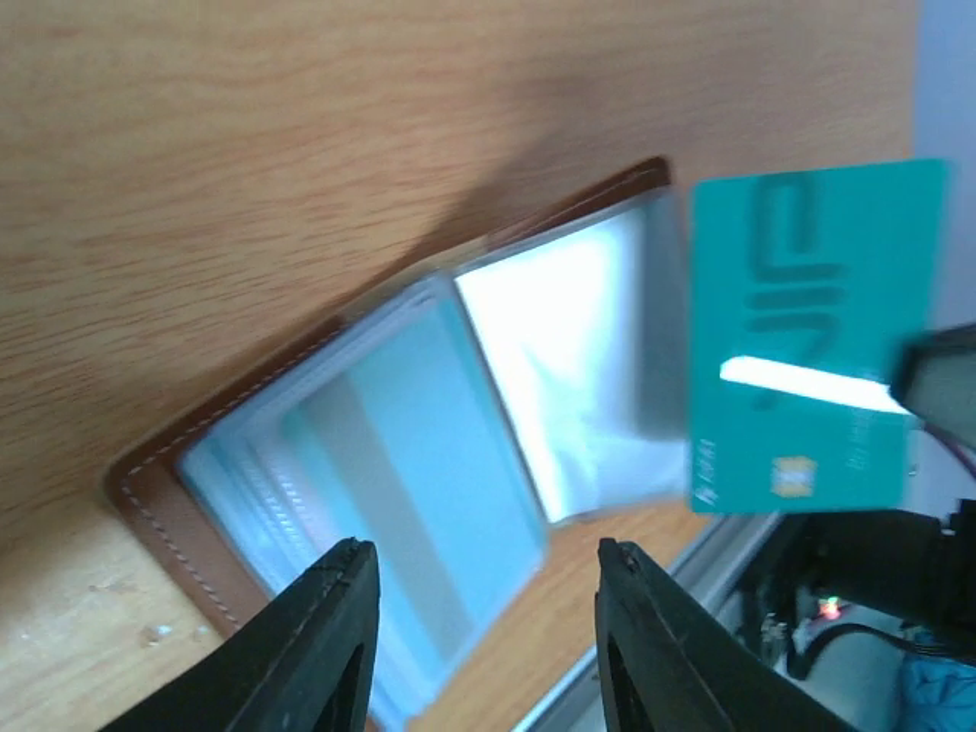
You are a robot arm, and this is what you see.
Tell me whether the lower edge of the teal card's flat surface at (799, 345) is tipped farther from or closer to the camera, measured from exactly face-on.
Farther from the camera
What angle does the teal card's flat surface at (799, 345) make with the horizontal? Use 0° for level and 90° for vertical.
52°
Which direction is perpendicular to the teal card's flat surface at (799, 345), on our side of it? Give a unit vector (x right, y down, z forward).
[-0.13, 0.33, -0.93]
